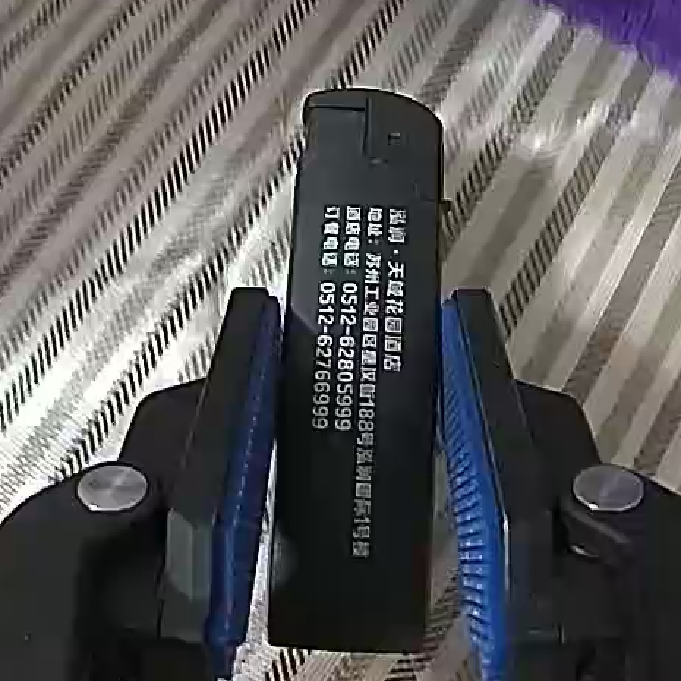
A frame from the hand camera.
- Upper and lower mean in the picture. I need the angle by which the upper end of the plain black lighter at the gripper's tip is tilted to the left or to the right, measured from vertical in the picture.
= To the right by 2°.
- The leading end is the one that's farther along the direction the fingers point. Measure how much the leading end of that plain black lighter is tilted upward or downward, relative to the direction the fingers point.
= Upward by 46°.
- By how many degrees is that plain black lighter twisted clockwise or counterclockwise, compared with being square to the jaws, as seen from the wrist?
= Clockwise by 3°.
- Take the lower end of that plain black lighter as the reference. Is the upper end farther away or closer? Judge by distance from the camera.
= Farther away.
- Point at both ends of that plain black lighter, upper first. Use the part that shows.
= column 371, row 90 and column 351, row 650
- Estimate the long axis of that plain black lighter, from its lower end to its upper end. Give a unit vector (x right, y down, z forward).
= x=0.04, y=-0.97, z=0.23
